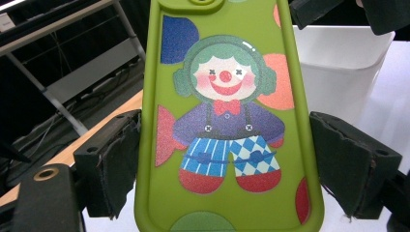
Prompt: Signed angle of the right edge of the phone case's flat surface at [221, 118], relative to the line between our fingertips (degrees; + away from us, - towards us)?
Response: 1

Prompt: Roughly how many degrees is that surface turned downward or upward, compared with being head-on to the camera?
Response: up by 17°

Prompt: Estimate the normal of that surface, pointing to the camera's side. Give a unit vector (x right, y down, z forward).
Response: [0.02, -0.30, -0.95]

